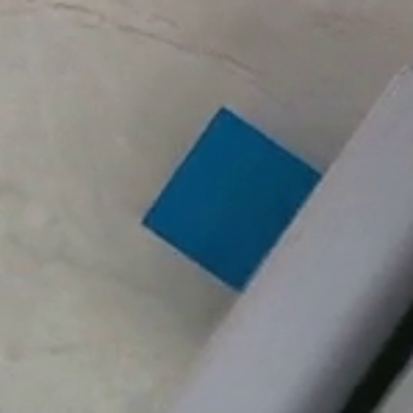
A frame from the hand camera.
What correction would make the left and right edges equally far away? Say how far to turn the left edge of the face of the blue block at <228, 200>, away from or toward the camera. Turn it 7 degrees toward the camera.
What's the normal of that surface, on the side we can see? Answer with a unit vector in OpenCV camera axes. x=-0.13, y=-0.06, z=-0.99
